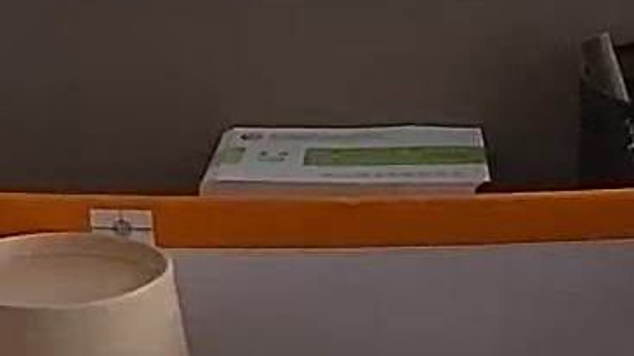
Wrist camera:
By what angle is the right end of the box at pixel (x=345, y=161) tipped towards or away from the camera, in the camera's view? 5 deg towards
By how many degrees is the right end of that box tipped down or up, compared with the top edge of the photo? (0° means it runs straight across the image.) 0 deg
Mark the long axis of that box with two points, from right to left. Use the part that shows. (x=488, y=160) and (x=202, y=160)
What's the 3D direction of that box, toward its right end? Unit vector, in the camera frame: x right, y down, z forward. [0.99, 0.00, -0.11]
